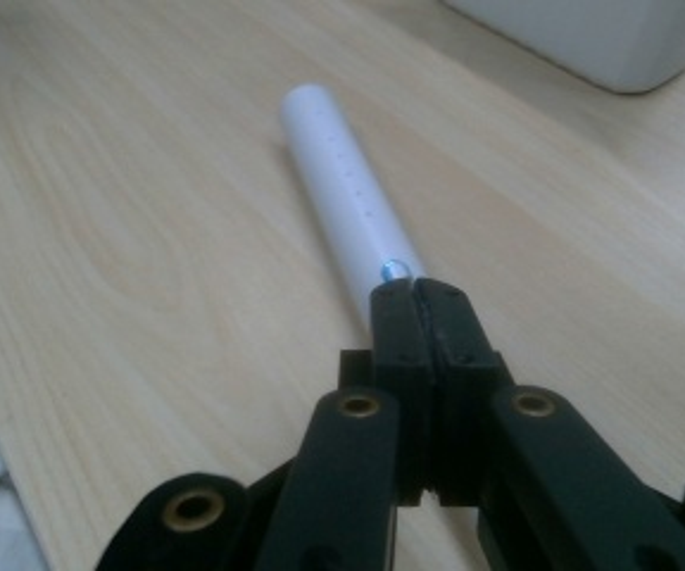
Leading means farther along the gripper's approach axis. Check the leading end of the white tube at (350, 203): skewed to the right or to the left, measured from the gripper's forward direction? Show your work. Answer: Ends: upper (293, 90); lower (403, 309)
Axis, lower to upper (right, down, forward): (-0.33, -0.77, 0.54)
Fingers: (0.04, -0.29, 0.95)
Result: To the left
